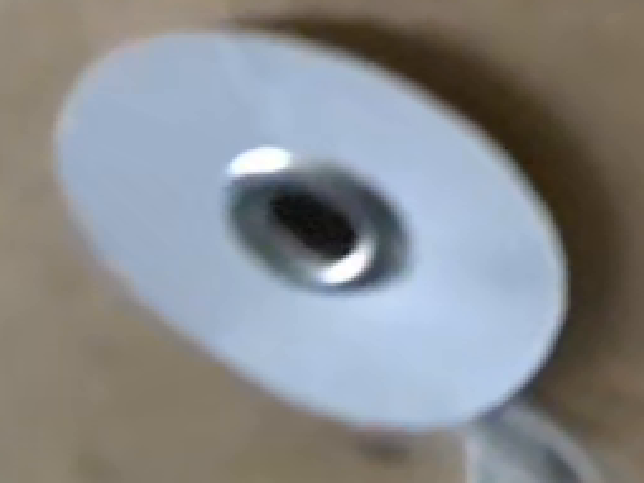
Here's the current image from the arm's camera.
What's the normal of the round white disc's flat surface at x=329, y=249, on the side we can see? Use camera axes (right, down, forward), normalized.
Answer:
x=-0.35, y=0.66, z=-0.67
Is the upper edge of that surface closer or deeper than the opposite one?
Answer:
Closer.
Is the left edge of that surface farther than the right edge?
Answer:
Yes.
